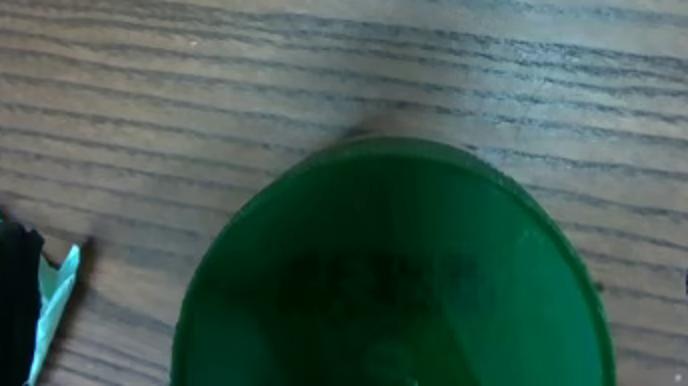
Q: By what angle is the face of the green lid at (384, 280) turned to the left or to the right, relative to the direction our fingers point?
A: To the left by 2 degrees
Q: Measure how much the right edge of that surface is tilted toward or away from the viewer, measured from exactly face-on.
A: Toward the viewer by 1 degree
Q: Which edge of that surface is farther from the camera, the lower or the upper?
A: The lower edge
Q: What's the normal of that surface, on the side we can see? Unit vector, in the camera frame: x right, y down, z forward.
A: [-0.09, 0.11, -0.99]
